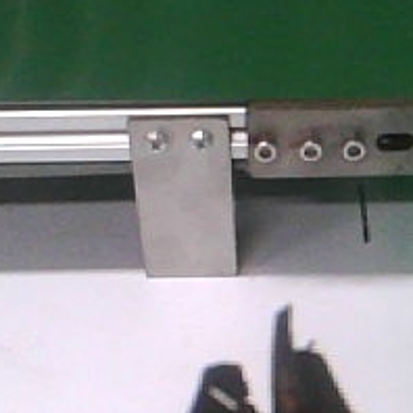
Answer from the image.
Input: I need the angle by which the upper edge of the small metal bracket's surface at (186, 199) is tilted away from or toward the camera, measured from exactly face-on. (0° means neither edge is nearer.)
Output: 36 deg toward the camera
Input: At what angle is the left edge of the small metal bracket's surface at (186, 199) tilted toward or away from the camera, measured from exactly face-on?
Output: 4 deg away from the camera
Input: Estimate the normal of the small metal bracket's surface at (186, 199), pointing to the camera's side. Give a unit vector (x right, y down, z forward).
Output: (-0.04, 0.59, -0.80)
